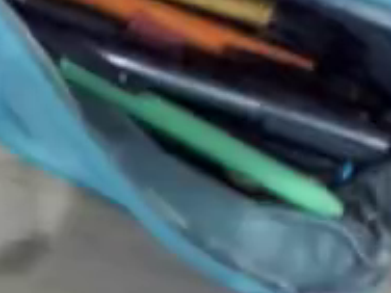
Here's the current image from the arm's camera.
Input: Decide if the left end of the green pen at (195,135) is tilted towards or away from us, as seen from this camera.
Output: Towards
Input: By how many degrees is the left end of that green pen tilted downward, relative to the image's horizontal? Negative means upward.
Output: -28
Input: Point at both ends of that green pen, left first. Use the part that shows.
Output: (58,63) and (343,213)
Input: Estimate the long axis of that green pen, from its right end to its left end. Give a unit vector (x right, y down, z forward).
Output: [-0.85, -0.49, -0.18]
